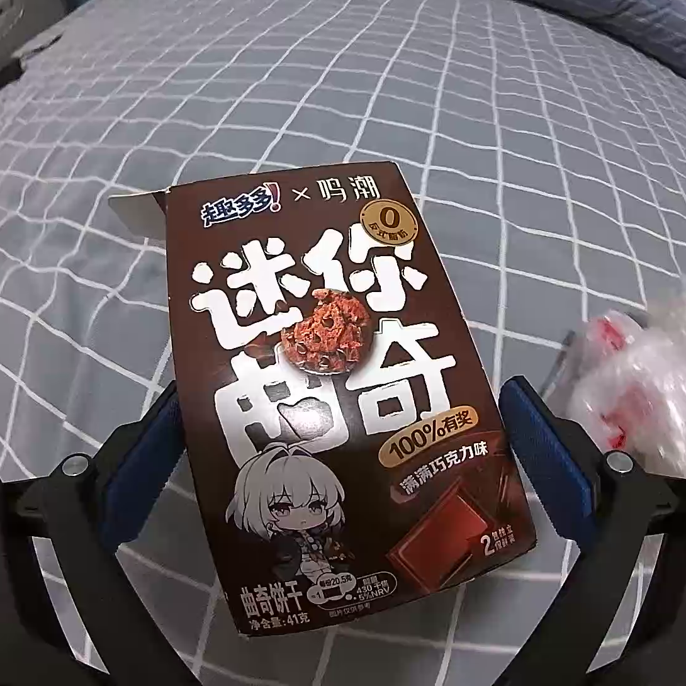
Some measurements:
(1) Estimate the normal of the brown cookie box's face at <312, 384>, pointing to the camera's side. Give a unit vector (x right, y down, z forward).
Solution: [0.05, -0.27, -0.96]
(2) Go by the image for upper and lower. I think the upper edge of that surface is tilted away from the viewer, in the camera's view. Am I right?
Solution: yes
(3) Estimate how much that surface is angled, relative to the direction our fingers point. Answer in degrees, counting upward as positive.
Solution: 40
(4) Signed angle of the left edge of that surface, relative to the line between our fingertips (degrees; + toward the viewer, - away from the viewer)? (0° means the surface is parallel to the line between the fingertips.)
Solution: 2
